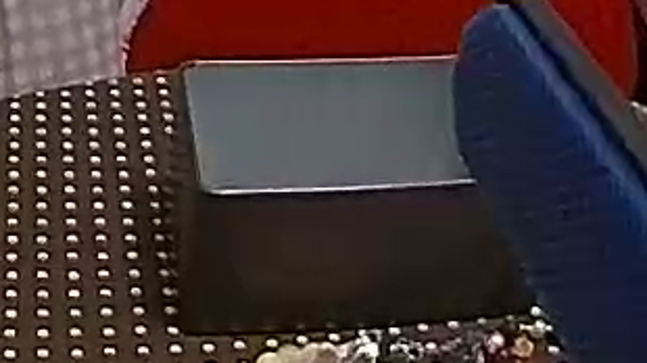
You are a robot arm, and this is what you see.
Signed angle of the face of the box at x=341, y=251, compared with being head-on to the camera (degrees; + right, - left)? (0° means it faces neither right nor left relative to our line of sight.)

15

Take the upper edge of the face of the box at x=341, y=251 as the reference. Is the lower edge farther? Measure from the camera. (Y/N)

Y

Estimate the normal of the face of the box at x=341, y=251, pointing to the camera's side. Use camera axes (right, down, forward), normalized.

(0.20, 0.57, -0.80)

